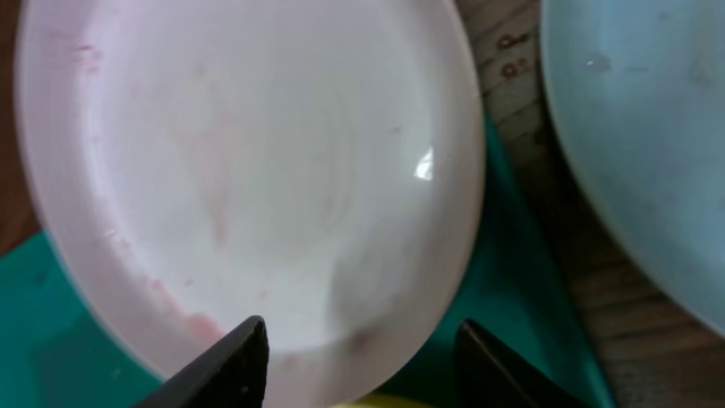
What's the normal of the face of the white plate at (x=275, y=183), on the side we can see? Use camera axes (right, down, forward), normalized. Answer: (-0.34, 0.15, -0.93)
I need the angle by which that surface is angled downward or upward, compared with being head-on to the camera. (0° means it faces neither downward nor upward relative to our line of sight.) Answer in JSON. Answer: {"direction": "down", "degrees": 7}
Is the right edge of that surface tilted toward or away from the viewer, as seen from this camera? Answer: toward
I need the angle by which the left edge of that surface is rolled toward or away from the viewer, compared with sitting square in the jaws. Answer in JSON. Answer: {"direction": "away", "degrees": 20}
